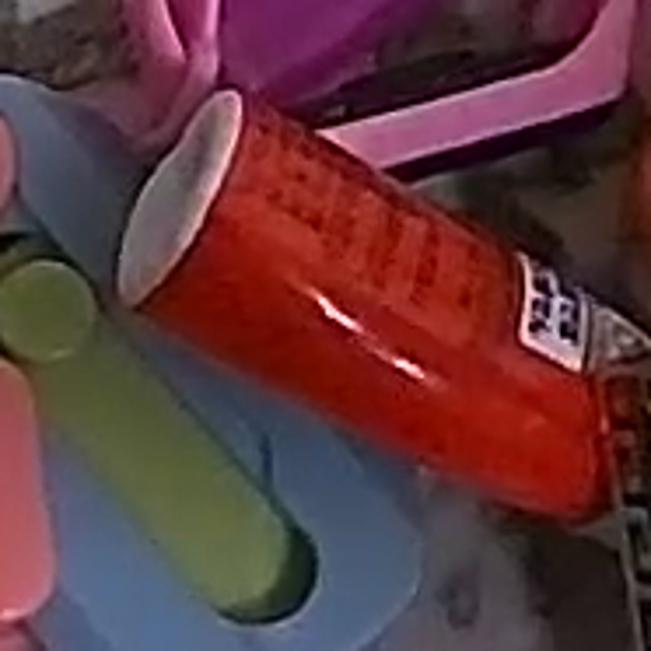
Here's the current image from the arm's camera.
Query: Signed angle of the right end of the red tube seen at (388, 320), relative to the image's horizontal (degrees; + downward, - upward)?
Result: 28
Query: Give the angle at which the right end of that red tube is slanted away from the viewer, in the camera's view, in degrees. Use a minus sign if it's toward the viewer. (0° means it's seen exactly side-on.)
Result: 18
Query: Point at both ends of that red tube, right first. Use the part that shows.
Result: (632, 452) and (144, 188)
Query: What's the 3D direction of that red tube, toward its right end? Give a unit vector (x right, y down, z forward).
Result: x=0.85, y=0.45, z=0.28
